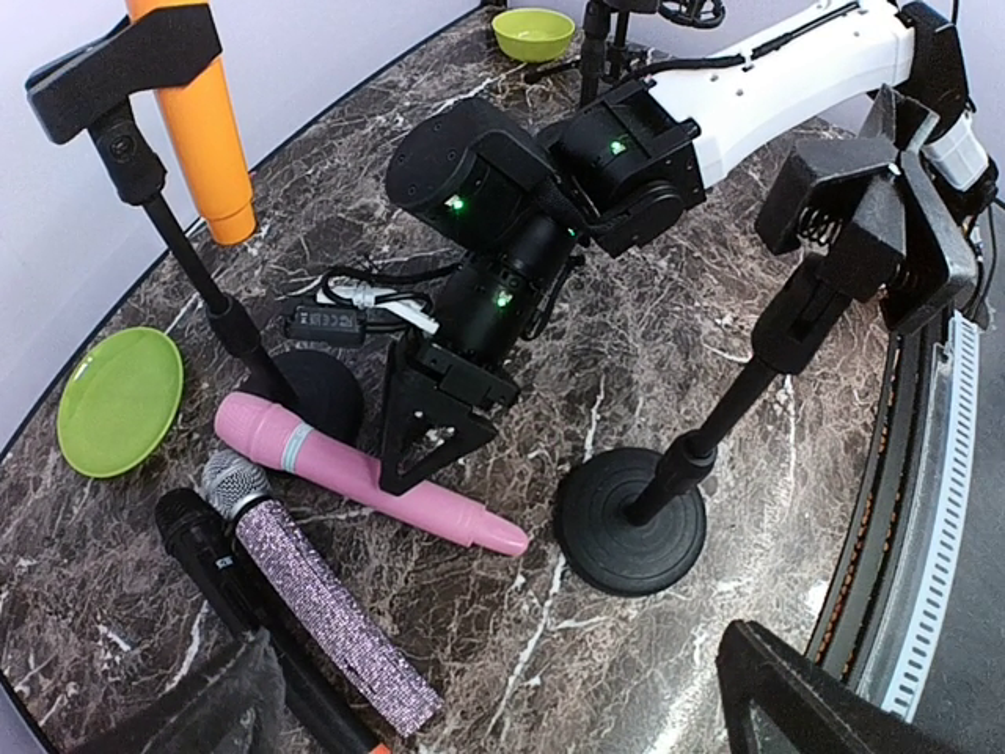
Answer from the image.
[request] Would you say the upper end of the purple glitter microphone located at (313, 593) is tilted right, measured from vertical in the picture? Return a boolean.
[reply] False
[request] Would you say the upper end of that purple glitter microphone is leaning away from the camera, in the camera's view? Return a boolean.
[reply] True
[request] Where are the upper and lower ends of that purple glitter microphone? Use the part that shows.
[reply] (213, 455) and (427, 722)
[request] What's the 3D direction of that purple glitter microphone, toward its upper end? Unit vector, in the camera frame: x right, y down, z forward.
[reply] (-0.70, -0.65, 0.29)
